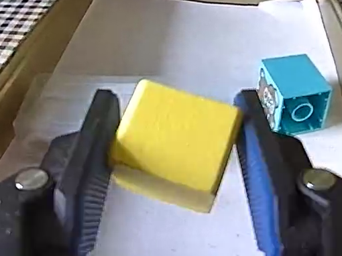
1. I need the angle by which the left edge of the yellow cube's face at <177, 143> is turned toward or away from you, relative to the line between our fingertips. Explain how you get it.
Normal (right, down, forward): (-0.03, -0.33, -0.94)
Line between the fingertips: (1.00, 0.00, 0.01)
Result: 2 degrees away
